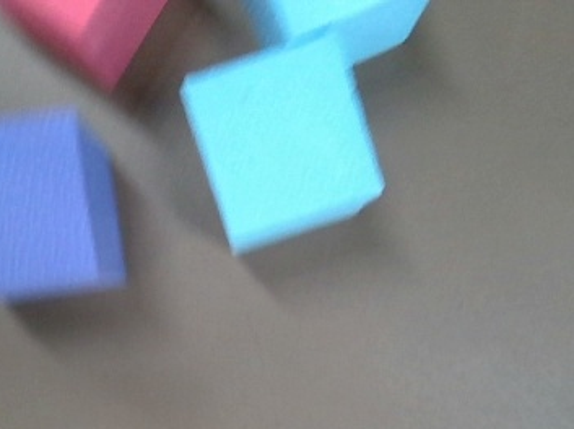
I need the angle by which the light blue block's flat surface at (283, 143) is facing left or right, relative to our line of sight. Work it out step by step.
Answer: Normal (right, down, forward): x=0.05, y=-0.14, z=-0.99
Result: 3° right.
